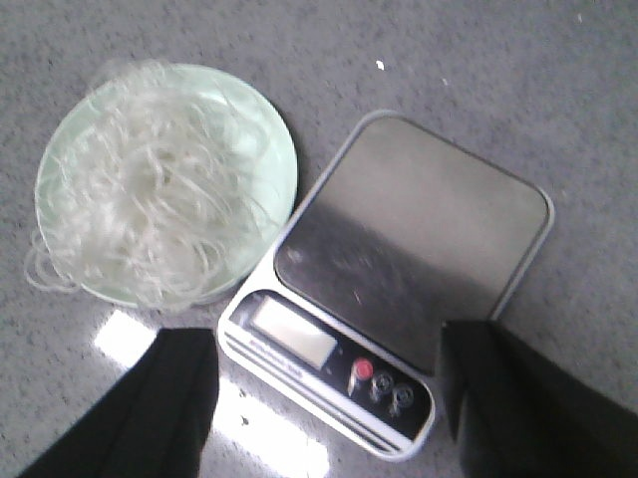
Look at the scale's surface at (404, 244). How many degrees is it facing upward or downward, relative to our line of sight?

11 deg upward

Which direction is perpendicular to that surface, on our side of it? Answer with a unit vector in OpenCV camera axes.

(-0.03, -0.20, -0.98)

